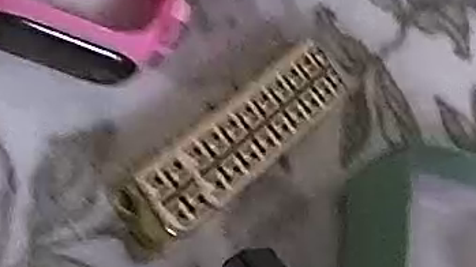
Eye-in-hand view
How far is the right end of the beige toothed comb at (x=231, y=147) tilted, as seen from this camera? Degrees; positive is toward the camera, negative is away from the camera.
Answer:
-38
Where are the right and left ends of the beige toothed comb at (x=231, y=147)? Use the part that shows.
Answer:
(x=333, y=55) and (x=126, y=234)
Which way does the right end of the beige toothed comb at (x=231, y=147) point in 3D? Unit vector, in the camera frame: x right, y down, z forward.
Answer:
[0.61, -0.51, 0.61]
